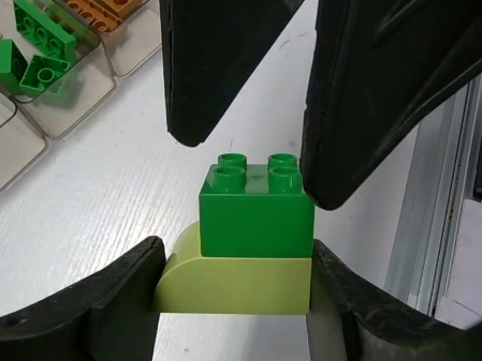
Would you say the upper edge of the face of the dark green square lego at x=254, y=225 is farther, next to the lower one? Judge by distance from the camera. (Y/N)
N
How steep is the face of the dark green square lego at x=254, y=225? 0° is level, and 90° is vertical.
36 degrees
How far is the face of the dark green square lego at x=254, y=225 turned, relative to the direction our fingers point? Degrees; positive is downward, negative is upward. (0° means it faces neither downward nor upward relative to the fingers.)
-32
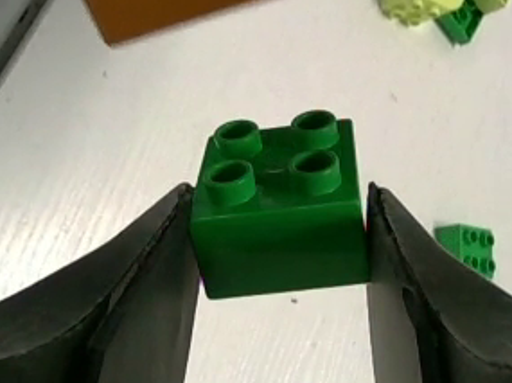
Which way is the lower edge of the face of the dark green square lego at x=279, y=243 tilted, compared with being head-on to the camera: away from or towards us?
Away
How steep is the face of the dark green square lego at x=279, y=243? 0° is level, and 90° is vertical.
55 degrees
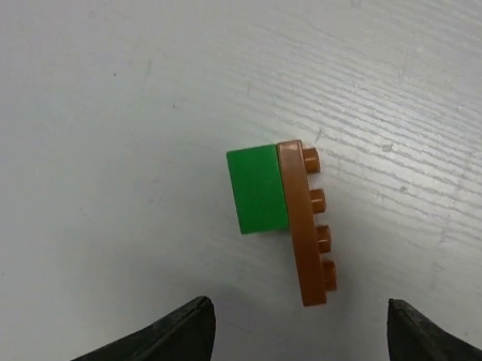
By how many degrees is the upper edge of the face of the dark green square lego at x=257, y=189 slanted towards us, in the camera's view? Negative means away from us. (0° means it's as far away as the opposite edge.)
2
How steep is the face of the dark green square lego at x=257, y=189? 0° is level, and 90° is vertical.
2 degrees
